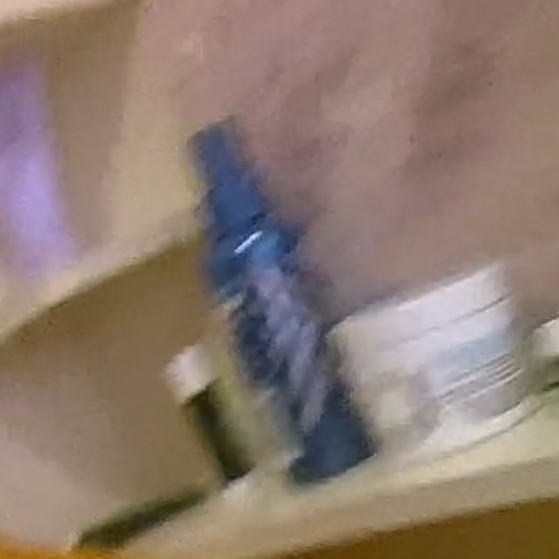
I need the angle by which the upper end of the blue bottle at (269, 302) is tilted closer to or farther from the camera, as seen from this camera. Farther by 6 degrees
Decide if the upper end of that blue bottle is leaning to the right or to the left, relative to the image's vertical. Left
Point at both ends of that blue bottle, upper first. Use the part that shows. (205, 128) and (339, 476)
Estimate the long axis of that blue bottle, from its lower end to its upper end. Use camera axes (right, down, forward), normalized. [-0.38, -0.92, 0.11]
